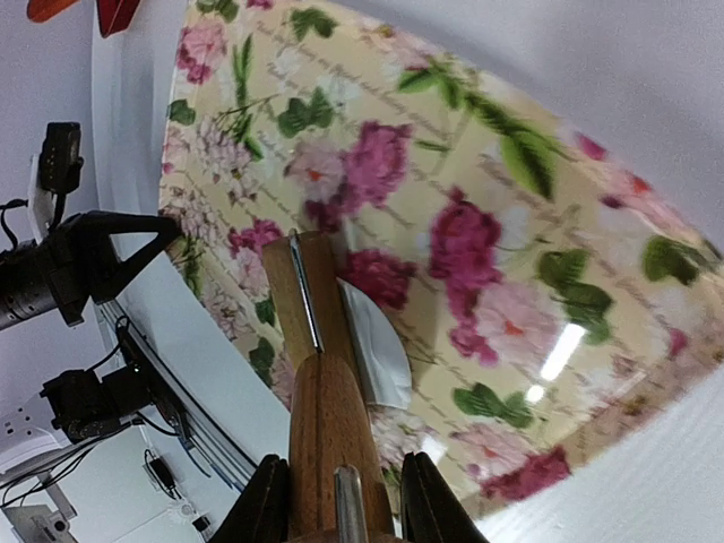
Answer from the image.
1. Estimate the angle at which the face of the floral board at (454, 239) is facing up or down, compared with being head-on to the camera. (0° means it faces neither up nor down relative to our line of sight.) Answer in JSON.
{"direction": "down", "degrees": 17}
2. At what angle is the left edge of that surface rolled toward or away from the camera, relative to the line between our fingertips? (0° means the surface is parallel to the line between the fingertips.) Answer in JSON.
{"direction": "away", "degrees": 39}
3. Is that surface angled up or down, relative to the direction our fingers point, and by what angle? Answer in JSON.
{"direction": "up", "degrees": 2}
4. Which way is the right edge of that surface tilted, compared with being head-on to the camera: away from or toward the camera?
toward
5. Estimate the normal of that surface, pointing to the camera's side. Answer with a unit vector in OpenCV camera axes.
[-0.61, 0.33, -0.72]
